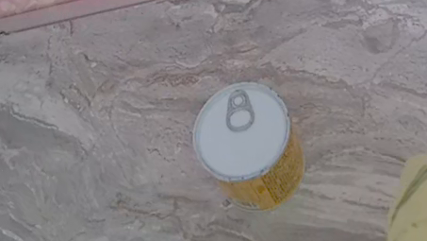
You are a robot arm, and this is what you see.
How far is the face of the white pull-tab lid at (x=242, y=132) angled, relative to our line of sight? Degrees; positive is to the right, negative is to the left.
-17
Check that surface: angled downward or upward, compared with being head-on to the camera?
Up
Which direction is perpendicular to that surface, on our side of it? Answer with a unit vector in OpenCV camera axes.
(-0.30, -0.45, -0.84)
